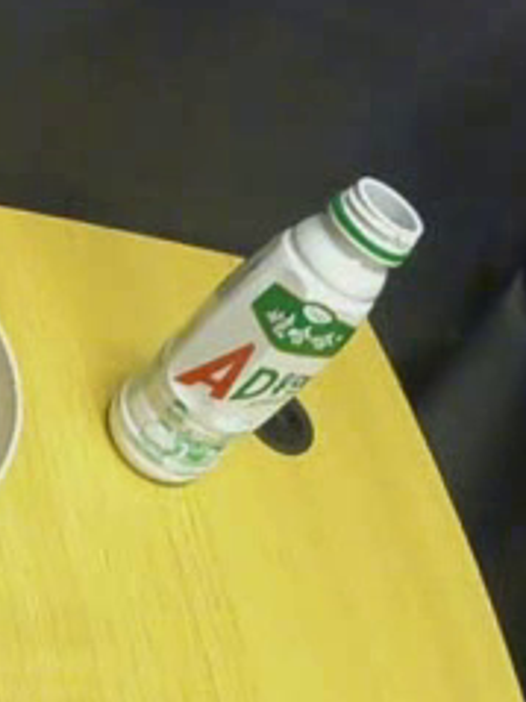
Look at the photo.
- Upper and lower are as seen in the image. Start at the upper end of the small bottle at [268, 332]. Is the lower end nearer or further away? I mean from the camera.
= Further away
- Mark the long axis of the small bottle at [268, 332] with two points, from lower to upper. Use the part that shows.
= [133, 470] and [398, 192]
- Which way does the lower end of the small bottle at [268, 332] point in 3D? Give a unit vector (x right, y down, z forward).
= x=-0.59, y=0.68, z=0.43
